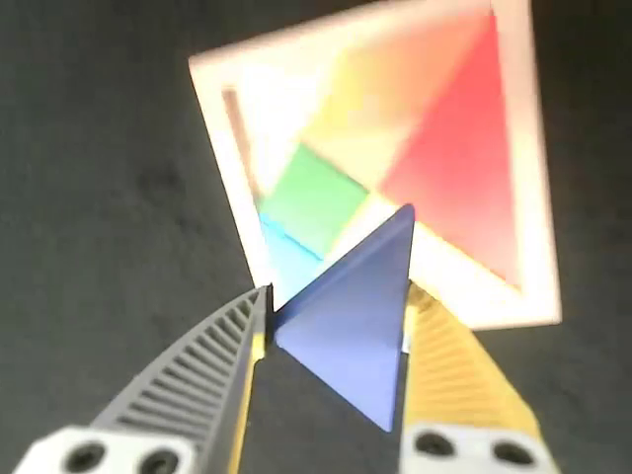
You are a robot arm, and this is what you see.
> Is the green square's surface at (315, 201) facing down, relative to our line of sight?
Yep
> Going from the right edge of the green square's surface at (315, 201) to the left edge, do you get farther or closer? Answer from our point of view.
Farther
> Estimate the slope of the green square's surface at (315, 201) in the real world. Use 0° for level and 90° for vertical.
4°
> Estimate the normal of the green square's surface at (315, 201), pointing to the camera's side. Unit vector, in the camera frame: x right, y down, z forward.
(-0.26, 0.34, -0.90)
